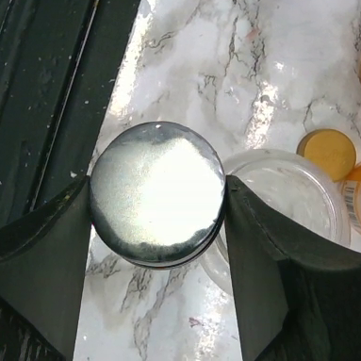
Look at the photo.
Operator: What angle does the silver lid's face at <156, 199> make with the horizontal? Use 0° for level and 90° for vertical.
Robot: 11 degrees
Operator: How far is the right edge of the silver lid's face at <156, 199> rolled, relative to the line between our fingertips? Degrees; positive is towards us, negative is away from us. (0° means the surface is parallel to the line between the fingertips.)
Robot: 2
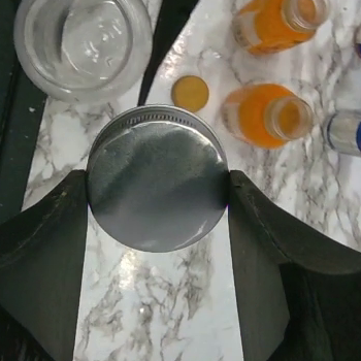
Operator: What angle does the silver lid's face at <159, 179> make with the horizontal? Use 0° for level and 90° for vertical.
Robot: 13 degrees
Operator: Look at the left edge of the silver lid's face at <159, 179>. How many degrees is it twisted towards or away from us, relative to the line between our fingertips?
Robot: 3 degrees towards
